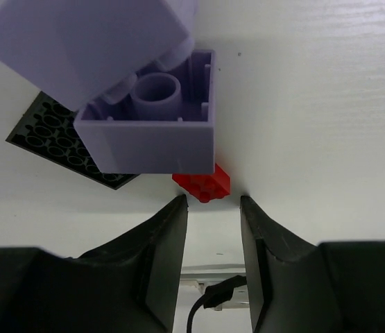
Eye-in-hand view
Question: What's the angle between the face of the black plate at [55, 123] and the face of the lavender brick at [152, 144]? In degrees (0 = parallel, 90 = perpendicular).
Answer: 1°

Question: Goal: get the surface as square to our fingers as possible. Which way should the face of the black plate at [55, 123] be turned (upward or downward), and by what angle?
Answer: turn it 3° upward

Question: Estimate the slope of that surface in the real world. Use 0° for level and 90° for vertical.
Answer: 1°

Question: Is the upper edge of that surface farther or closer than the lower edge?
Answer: closer

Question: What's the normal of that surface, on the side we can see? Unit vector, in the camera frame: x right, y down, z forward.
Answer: x=-0.07, y=0.80, z=-0.60

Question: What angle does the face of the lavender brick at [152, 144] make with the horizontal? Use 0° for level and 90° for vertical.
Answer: 1°

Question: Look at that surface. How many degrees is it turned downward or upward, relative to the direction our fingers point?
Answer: 2° downward

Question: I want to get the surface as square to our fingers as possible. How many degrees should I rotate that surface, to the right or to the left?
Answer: turn it 1° to the right

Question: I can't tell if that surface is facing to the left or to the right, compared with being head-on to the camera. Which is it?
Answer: to the left

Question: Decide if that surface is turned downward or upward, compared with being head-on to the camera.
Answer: downward

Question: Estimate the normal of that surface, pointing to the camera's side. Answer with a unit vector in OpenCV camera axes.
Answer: x=-0.08, y=0.78, z=-0.62

